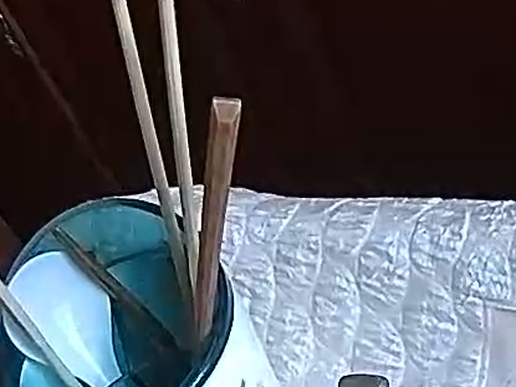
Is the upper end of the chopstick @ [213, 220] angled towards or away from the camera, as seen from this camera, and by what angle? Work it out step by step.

Ends: upper [226, 97]; lower [202, 342]
Axis, lower to upper (right, down, forward): [0.12, -0.90, -0.42]
Result: Towards by 28°.

